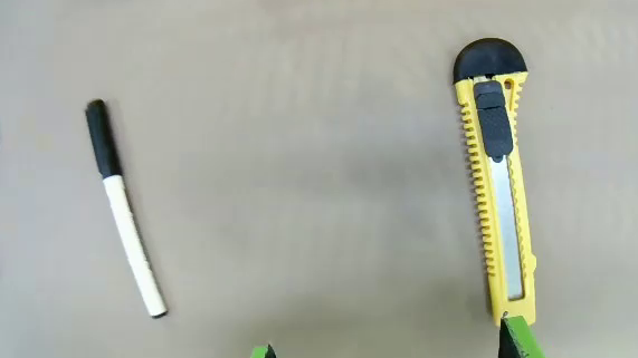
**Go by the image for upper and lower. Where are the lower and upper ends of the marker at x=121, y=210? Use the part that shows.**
x=159, y=317 and x=94, y=100

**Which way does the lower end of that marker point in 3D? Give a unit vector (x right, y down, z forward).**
(0.30, 0.95, 0.00)

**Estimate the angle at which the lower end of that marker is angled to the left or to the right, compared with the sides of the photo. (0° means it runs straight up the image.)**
17 deg to the right.

